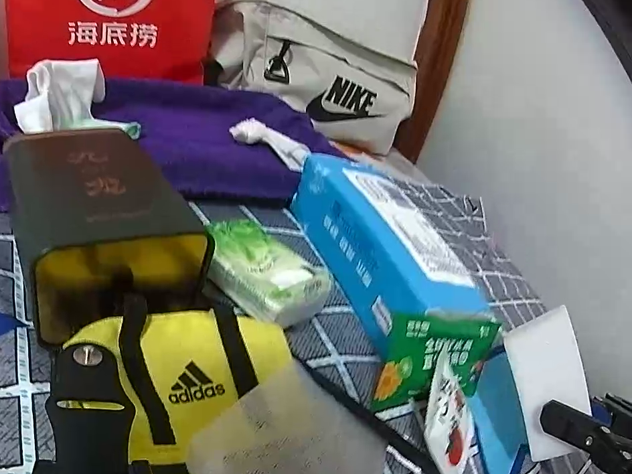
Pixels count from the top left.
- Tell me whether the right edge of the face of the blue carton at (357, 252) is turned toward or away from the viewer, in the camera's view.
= Toward
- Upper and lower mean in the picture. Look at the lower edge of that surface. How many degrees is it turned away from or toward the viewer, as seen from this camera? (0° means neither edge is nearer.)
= 0 degrees
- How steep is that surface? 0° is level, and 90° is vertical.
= 85 degrees
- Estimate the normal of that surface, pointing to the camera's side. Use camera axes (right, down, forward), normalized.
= [-0.82, 0.00, -0.57]
